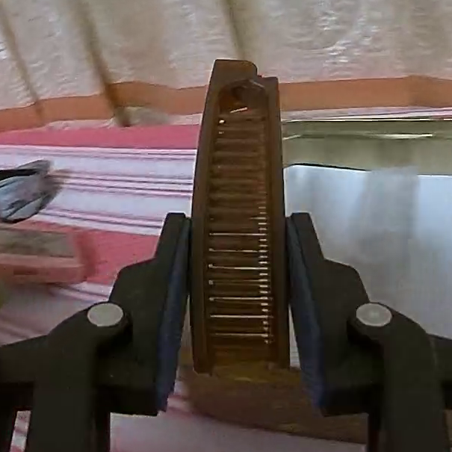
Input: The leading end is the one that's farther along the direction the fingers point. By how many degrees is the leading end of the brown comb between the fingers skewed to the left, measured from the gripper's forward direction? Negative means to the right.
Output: -2
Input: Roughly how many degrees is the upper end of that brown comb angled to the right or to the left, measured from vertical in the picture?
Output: 1° right
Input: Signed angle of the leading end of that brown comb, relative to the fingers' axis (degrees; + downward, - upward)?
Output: -34
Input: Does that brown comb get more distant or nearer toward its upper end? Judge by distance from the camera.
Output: more distant
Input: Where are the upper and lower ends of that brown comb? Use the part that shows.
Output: (243, 60) and (236, 382)
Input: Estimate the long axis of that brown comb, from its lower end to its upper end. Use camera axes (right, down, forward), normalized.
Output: x=0.04, y=-0.90, z=0.44
